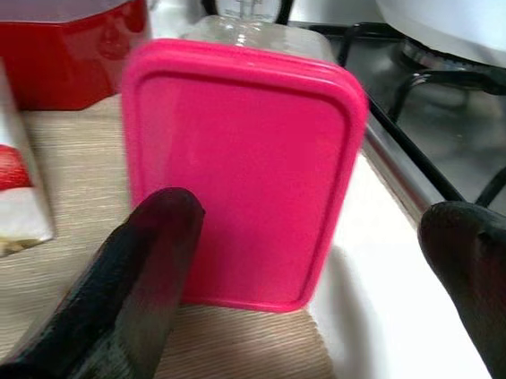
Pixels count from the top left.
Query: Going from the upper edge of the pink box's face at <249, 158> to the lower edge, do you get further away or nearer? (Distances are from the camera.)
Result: Further away
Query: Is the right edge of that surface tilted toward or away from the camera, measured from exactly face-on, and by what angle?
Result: 4 degrees toward
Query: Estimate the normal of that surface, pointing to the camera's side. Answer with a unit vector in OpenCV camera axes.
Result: [-0.06, 0.54, -0.84]
